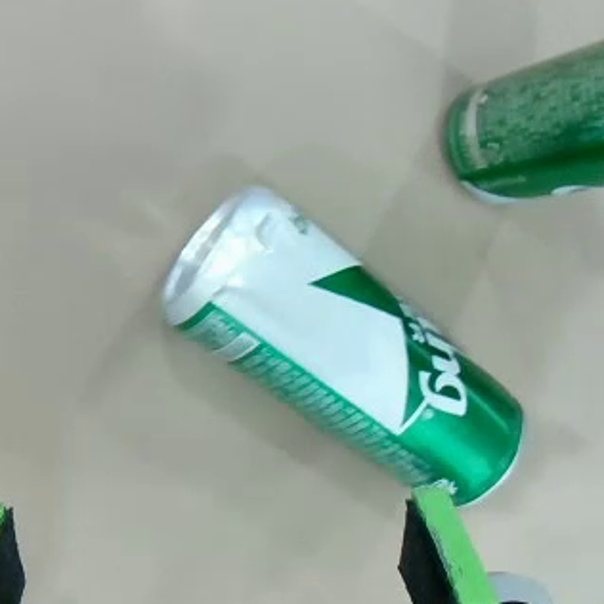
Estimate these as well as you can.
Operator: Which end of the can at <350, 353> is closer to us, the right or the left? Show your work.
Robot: Ends: left <191, 235>; right <507, 473>
Axis, right to left (right, down, forward): (-0.76, -0.57, -0.32)
Result: left
